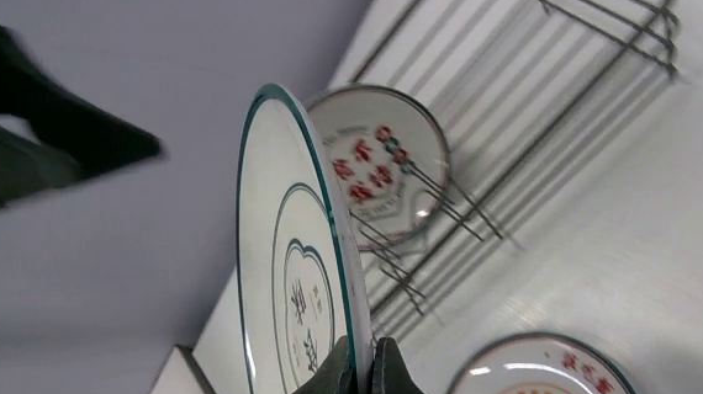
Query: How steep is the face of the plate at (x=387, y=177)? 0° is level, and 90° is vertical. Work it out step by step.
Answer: Normal (right, down, forward): x=-0.02, y=0.29, z=-0.96
Up: x=-0.70, y=-0.38, z=-0.60
Result: 61 degrees
